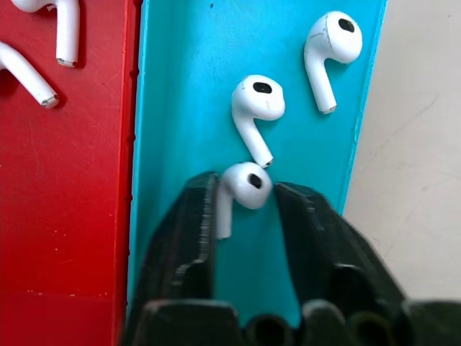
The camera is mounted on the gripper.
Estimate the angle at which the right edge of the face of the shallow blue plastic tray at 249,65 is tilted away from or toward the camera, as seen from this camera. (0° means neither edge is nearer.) Away from the camera by 7°
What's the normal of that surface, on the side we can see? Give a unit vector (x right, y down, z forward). x=0.05, y=0.08, z=-1.00
